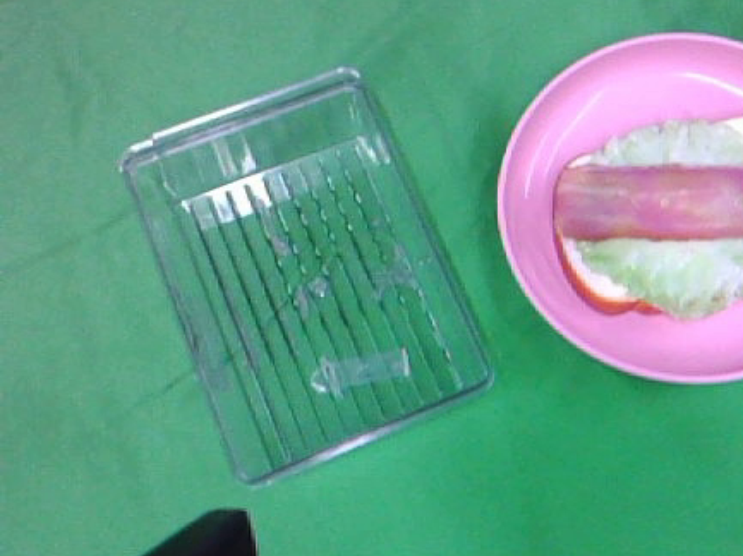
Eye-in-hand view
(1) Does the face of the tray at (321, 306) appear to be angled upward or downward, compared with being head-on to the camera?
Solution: up
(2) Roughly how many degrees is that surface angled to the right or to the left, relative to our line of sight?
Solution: 13° left
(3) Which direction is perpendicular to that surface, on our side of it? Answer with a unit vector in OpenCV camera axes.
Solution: (-0.16, -0.32, -0.93)
